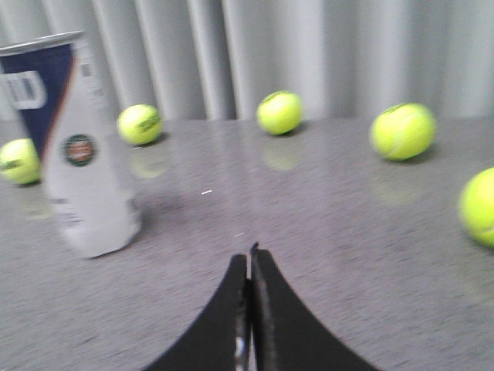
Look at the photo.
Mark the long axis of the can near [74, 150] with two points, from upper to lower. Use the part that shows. [36, 37] and [109, 252]
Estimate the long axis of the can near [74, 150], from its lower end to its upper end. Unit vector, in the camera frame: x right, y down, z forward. [-0.08, -0.86, -0.50]
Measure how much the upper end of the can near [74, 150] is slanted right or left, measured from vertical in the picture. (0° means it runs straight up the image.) Left by 19°.
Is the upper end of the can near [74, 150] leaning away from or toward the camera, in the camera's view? Toward the camera.
